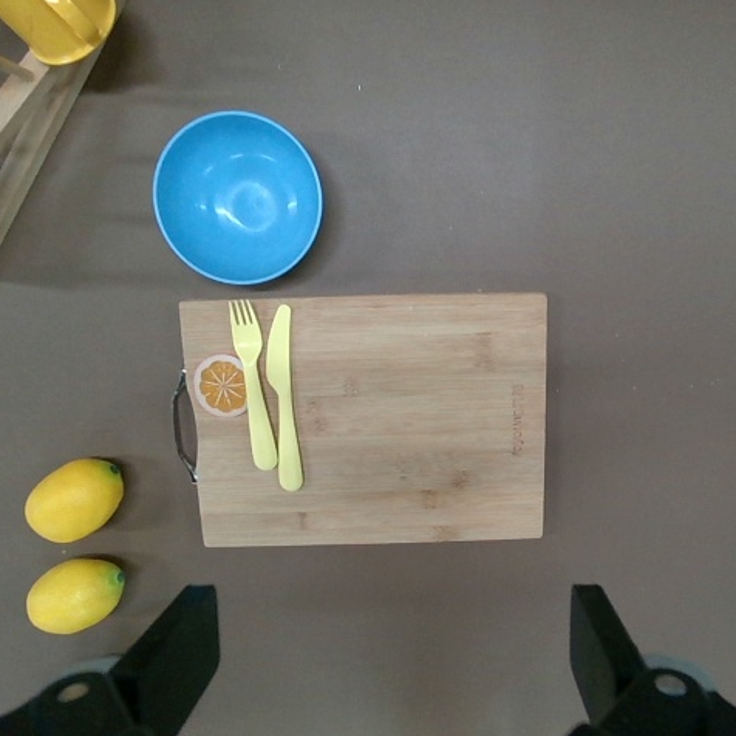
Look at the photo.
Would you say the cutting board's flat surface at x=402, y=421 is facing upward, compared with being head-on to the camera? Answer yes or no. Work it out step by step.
Normal (right, down, forward): x=-0.07, y=0.17, z=-0.98
Result: no
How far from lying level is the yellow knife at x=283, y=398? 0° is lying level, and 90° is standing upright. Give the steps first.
Ends: lower x=292, y=491; upper x=275, y=305
Axis, upper to lower (right, down, forward): x=0.07, y=0.99, z=0.15
Up: x=-0.07, y=0.17, z=-0.98
Result: 1 deg
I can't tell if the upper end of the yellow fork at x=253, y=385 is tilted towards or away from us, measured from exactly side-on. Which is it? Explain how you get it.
Ends: upper x=241, y=300; lower x=266, y=470
Axis, lower to upper (right, down, forward): x=-0.11, y=-0.98, z=-0.16
Result: towards
